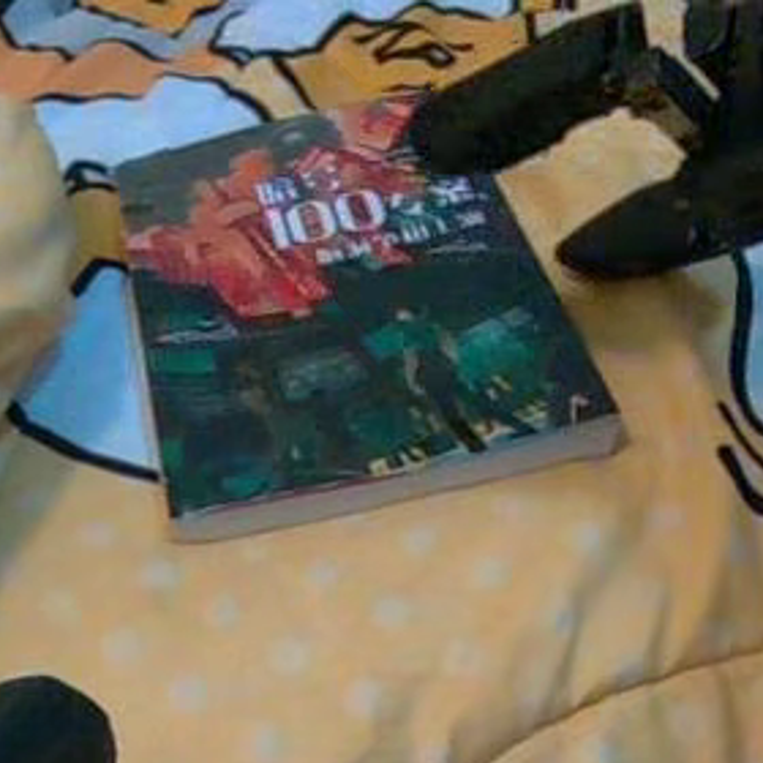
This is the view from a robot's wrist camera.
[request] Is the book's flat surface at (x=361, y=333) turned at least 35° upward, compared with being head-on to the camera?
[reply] Yep
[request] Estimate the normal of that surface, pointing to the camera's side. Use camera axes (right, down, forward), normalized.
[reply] [-0.08, -0.74, -0.67]
